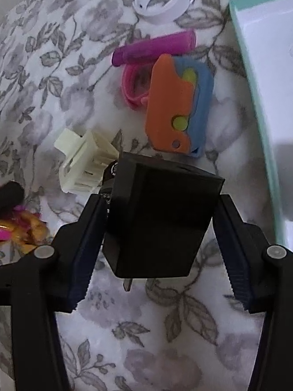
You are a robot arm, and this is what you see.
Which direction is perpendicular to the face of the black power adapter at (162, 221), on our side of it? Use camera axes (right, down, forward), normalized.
(0.26, 0.34, -0.90)
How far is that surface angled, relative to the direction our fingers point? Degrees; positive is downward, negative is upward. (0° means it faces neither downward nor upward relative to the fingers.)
-8
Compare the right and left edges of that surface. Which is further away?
right
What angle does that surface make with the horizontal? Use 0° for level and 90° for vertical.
54°
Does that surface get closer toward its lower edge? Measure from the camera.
no
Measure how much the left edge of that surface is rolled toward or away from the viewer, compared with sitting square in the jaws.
17° toward
